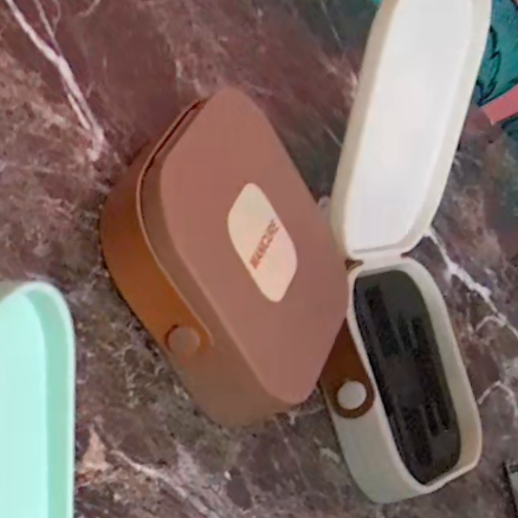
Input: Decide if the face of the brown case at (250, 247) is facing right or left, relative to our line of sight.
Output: right
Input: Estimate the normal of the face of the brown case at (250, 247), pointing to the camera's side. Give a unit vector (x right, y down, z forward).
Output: x=0.81, y=-0.41, z=-0.43
